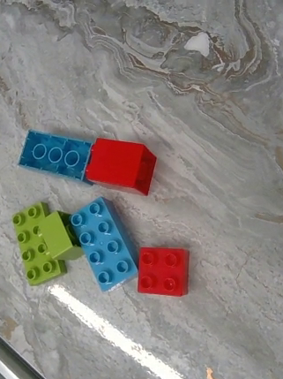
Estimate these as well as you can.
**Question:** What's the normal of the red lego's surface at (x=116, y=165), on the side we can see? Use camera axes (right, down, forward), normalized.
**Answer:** x=-0.33, y=-0.18, z=-0.93

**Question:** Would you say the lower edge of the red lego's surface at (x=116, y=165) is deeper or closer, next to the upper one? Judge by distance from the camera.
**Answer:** closer

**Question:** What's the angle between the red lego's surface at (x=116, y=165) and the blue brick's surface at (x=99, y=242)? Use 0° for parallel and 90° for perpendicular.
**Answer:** 3°

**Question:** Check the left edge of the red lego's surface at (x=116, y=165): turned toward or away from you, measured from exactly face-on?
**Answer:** away

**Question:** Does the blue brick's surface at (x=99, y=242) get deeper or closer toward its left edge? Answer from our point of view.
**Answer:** deeper

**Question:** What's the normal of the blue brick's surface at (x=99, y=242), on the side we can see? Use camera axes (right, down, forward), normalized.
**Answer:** x=-0.31, y=-0.22, z=-0.92

